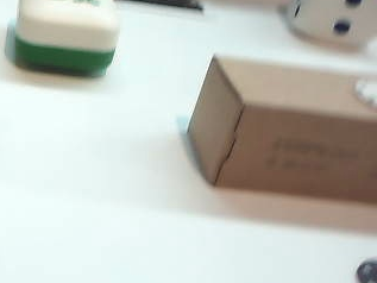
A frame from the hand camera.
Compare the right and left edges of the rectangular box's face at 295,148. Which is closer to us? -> Left.
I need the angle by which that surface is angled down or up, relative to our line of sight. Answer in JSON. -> {"direction": "down", "degrees": 38}
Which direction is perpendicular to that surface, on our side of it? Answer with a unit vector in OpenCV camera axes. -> x=0.23, y=0.57, z=-0.79
